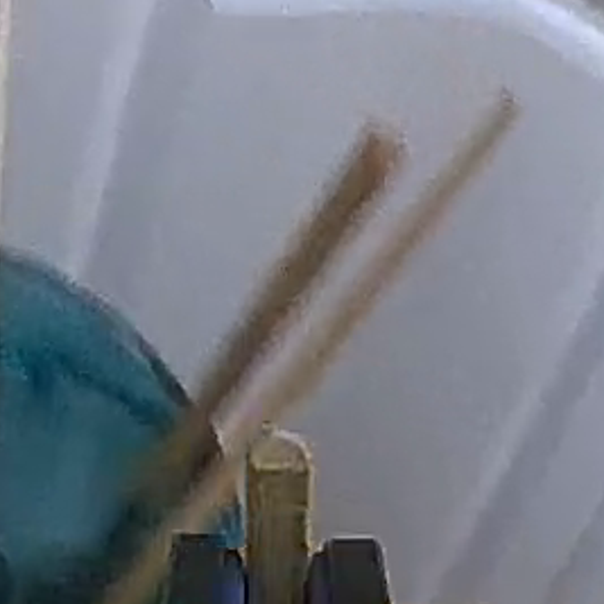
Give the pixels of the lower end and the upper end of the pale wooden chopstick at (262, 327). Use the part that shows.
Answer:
(129, 521) and (393, 132)
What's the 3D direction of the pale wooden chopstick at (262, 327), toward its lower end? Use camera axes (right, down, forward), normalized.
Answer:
x=-0.53, y=0.78, z=0.33
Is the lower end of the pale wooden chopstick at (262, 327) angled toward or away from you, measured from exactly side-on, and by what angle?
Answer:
Away by 22 degrees
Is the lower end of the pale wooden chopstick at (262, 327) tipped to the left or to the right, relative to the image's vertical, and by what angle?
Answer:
Left by 34 degrees
